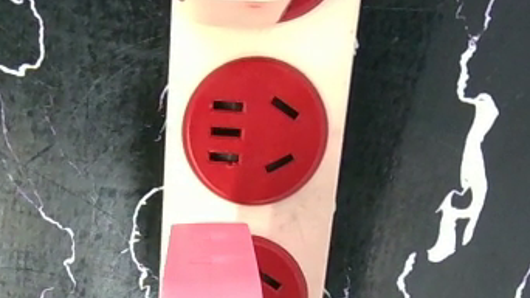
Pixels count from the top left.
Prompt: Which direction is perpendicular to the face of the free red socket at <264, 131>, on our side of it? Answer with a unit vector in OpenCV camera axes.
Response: (0.05, 0.10, -0.99)

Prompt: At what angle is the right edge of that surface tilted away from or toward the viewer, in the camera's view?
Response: 3° away from the viewer.

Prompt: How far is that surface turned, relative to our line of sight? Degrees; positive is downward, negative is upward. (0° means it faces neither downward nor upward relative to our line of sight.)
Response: 4

